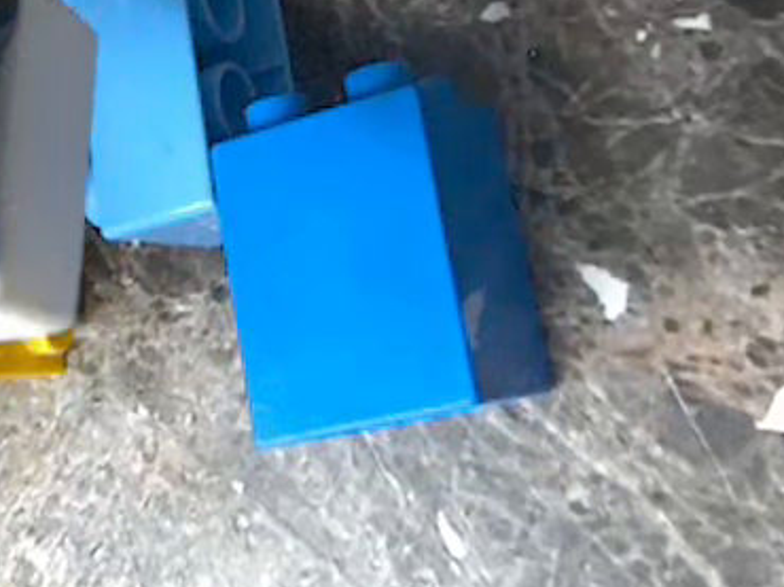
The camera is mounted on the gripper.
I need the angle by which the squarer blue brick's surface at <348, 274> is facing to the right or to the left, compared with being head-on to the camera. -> left by 25 deg
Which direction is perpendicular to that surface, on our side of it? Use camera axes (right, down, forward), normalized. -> x=-0.39, y=0.00, z=-0.92
